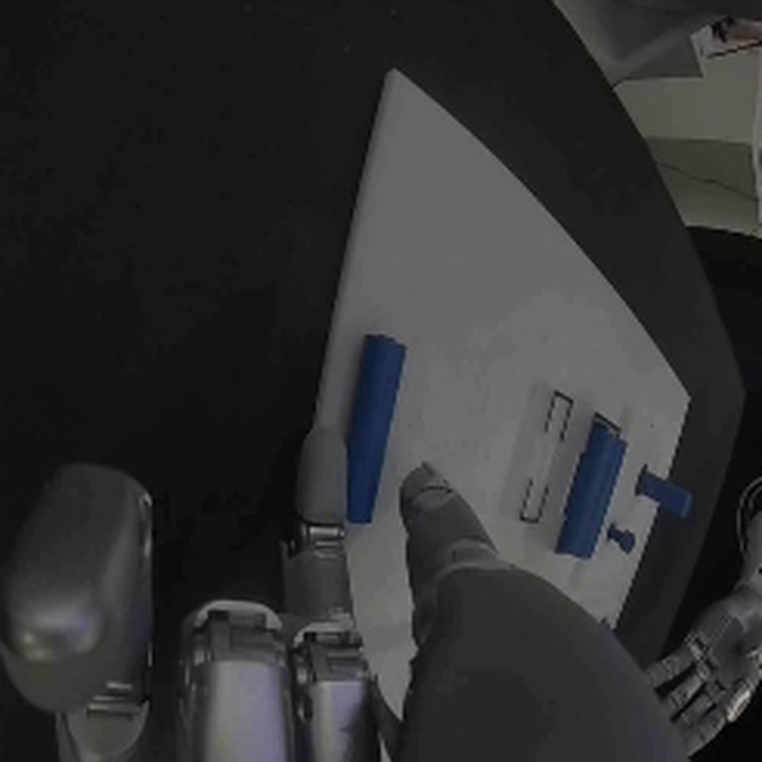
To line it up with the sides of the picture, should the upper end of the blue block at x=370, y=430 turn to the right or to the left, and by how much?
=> Turn it left by 9°
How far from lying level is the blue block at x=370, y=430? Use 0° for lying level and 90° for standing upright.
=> 1°
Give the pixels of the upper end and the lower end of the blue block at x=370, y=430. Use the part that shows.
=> x=386, y=336 and x=355, y=522
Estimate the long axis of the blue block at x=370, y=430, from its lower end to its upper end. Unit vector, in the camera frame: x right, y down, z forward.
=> [0.20, -0.98, -0.03]
